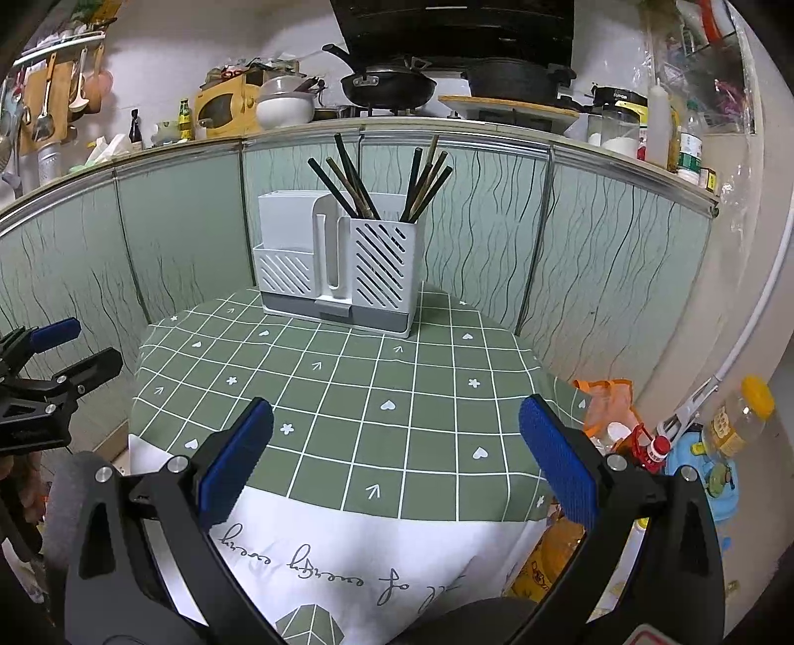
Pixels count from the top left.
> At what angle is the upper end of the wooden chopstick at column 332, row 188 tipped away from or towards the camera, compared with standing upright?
Towards by 6 degrees.
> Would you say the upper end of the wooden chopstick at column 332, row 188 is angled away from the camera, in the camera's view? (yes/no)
No.
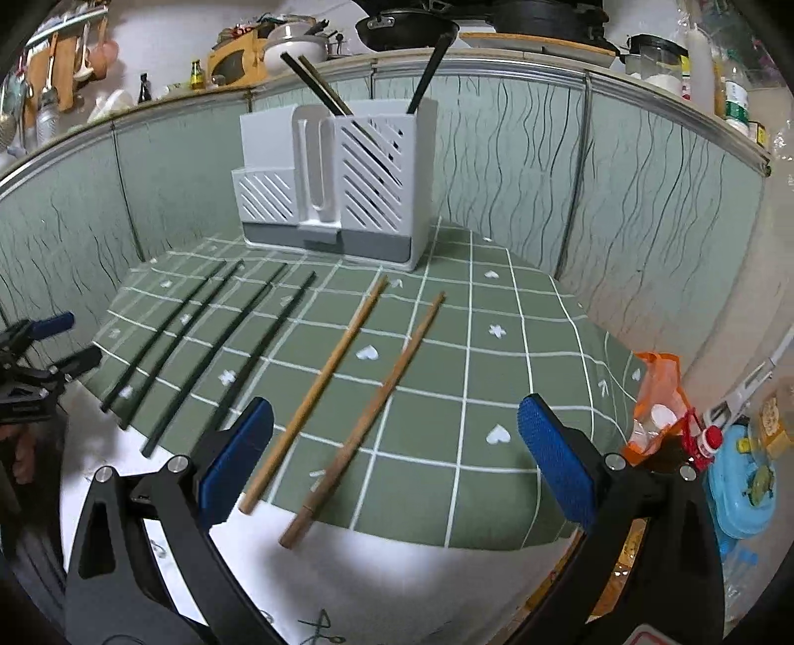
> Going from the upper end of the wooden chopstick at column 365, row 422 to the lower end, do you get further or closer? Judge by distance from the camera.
Closer.
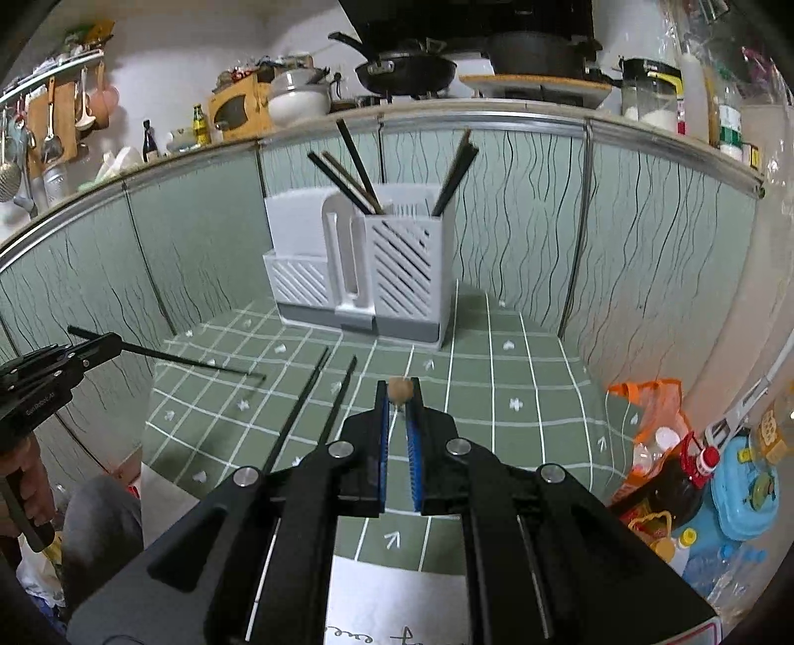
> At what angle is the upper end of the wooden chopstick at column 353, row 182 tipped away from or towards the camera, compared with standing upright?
Towards by 7 degrees.
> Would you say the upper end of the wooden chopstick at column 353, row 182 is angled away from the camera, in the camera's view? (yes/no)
No.
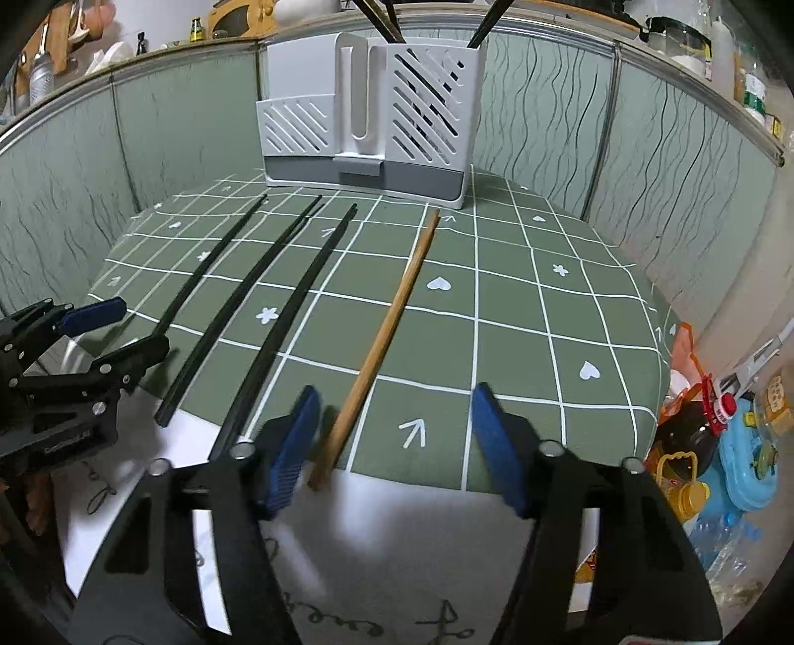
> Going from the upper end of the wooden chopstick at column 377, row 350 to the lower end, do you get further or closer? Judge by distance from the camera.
Closer.
